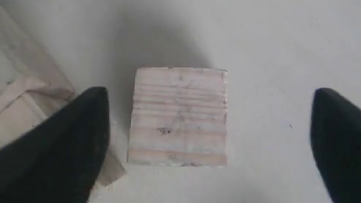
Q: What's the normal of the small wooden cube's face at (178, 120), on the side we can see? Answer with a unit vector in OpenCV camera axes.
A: (-0.06, -0.12, -0.99)
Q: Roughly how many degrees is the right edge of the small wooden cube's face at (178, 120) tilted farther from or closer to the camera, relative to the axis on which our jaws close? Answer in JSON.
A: {"direction": "none", "degrees": 0}
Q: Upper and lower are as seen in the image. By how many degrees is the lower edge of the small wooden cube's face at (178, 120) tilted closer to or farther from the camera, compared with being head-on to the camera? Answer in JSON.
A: {"direction": "closer", "degrees": 4}
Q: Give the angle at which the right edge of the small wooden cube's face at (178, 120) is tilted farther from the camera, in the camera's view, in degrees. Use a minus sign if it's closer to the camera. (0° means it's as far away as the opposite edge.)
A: -4
